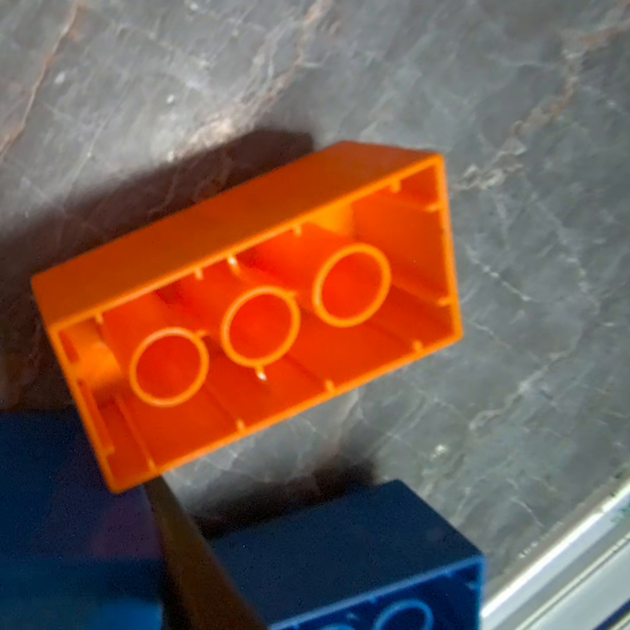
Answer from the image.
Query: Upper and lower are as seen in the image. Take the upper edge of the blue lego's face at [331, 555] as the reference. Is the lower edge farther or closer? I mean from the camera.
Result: Closer.
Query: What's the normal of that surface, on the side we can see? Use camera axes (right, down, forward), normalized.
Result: [0.06, -0.81, -0.58]
